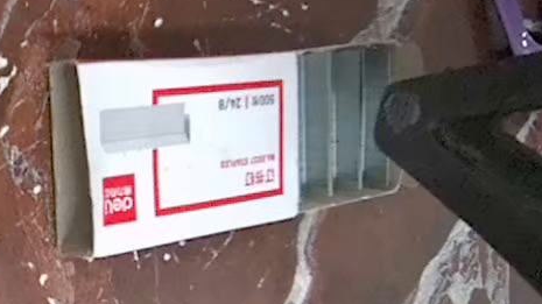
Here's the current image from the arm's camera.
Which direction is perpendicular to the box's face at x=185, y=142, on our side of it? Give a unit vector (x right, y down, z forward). (0.77, 0.06, -0.64)
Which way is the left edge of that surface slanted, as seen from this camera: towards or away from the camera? towards the camera
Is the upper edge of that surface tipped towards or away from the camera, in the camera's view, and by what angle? 4° towards the camera
